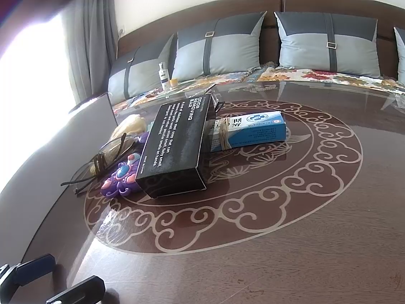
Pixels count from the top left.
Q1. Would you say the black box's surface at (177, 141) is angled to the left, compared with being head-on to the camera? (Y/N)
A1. Y

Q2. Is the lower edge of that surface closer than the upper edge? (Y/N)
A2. Y

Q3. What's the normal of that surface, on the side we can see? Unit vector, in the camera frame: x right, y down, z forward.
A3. (-0.29, -0.65, -0.70)

